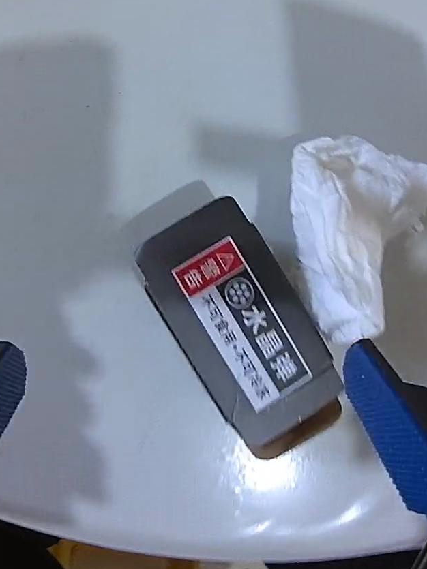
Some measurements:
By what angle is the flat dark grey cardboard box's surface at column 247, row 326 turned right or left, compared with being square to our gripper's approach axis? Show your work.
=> Normal (right, down, forward): [0.05, -0.02, -1.00]
Fingers: [-0.08, -0.39, 0.92]
Result: left by 2 degrees
